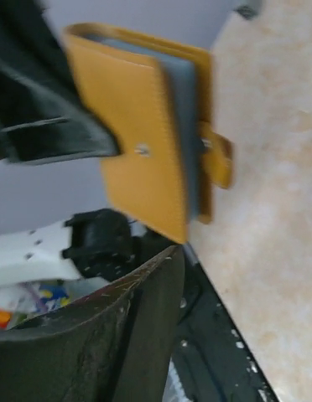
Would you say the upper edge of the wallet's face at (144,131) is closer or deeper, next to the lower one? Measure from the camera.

closer

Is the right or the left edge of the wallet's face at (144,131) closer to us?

the right edge

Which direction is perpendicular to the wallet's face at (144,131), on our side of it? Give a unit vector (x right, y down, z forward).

(-0.69, 0.48, -0.54)

